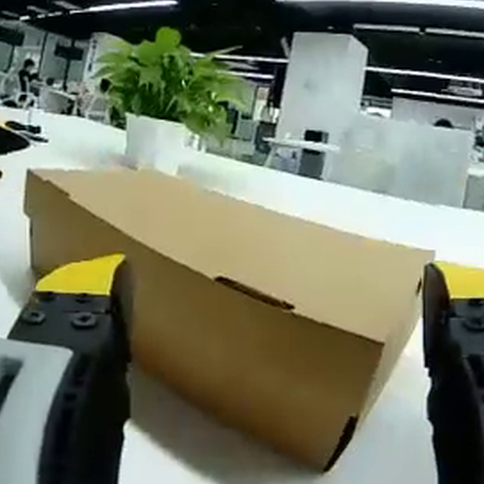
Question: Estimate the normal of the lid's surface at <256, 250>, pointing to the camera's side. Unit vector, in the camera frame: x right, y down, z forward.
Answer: [0.15, -0.93, -0.34]

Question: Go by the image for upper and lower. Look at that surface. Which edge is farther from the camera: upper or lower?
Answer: upper

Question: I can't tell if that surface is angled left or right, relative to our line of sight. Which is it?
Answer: right

